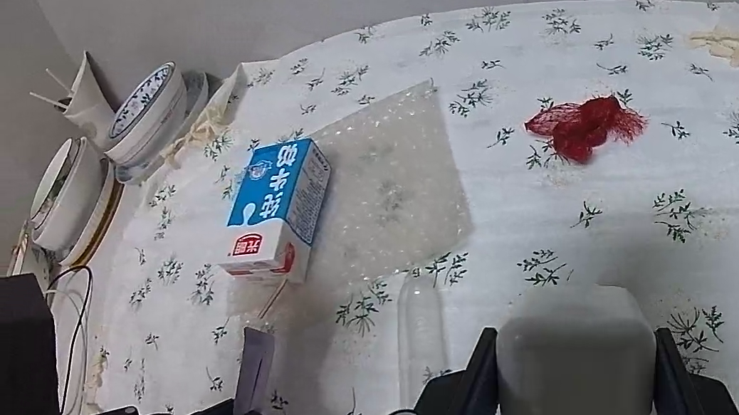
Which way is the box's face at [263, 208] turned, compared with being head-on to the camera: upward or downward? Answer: Upward
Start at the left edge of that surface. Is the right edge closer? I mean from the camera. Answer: Yes
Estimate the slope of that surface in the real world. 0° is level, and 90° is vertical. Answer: 2 degrees
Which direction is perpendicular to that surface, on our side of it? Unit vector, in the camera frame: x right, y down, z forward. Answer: (-0.41, -0.54, -0.73)
